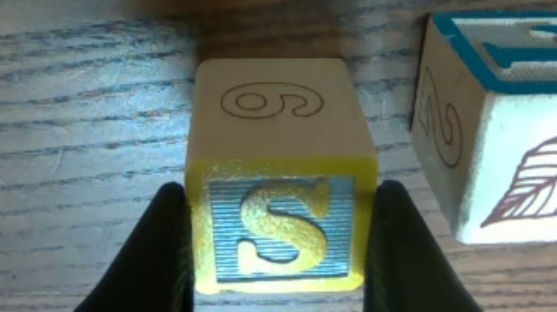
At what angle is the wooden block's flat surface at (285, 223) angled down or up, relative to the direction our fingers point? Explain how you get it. Normal (right, down, forward): [0.05, 0.54, -0.84]
Fingers: [-0.01, -0.64, 0.77]
Result: 7° up
